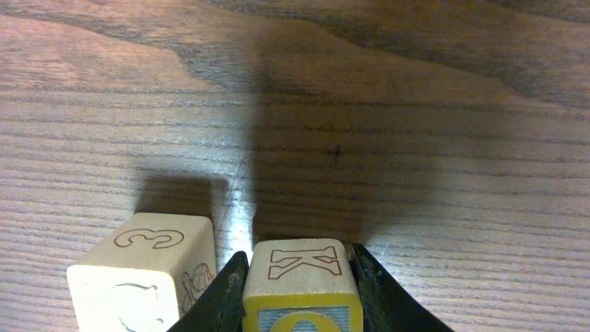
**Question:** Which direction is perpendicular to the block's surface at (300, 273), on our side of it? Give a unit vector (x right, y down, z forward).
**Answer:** [-0.05, -0.96, -0.27]

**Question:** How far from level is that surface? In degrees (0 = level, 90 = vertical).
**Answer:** 89 degrees

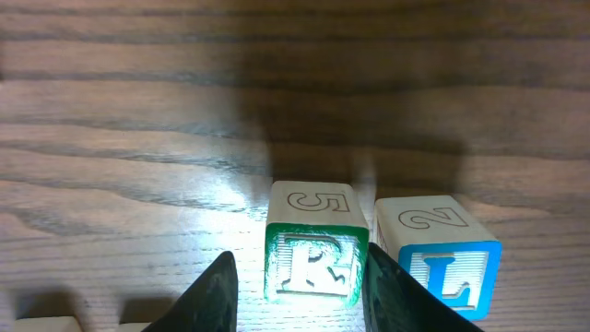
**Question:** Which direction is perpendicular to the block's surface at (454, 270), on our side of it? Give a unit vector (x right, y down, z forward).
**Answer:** [0.03, 0.25, -0.97]

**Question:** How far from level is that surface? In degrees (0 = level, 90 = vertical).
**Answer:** 6 degrees

